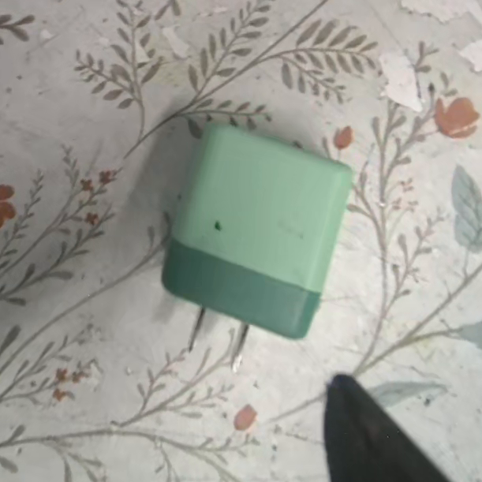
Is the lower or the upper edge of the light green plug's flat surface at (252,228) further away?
Lower.
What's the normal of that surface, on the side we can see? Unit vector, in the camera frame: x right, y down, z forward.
[0.09, 0.21, -0.97]
